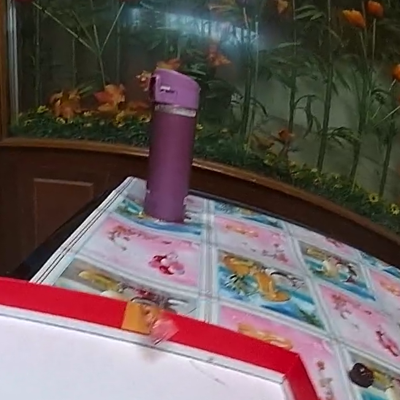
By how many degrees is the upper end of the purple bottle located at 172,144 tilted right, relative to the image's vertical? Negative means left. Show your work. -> Ends: upper 176,70; lower 163,220
Result: 5
